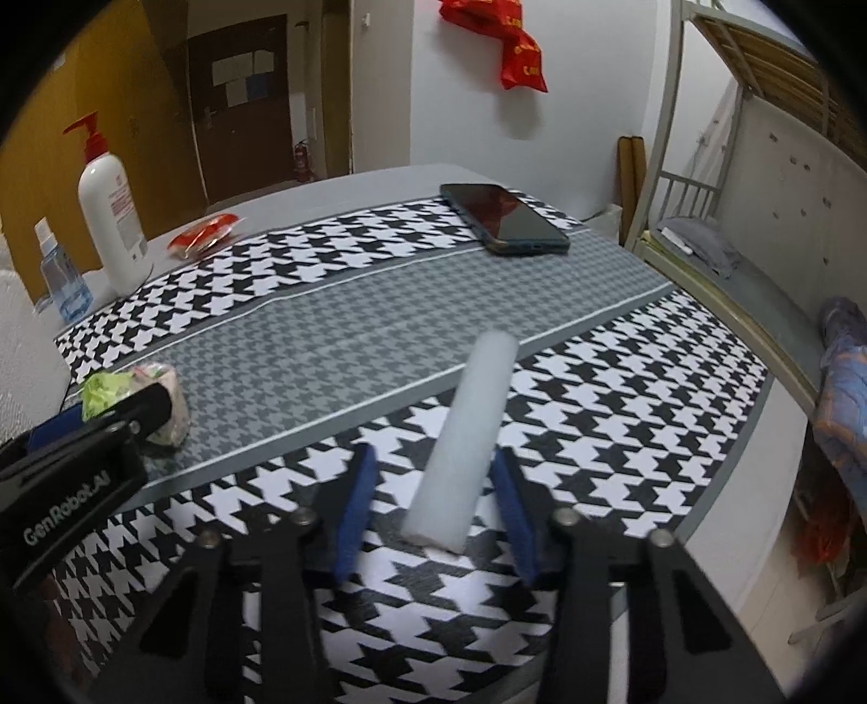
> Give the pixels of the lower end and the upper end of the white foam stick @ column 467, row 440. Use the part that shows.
column 428, row 548 and column 501, row 331
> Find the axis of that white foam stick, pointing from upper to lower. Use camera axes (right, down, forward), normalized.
(-0.33, 0.66, -0.67)
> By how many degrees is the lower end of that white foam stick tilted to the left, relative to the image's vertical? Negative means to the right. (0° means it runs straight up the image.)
19
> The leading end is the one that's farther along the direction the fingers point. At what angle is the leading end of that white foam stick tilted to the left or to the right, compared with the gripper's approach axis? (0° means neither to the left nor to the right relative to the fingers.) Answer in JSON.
{"direction": "right", "degrees": 22}
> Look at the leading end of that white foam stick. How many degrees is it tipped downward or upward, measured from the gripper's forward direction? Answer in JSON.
{"direction": "up", "degrees": 33}
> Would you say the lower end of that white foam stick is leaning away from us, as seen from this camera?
nope
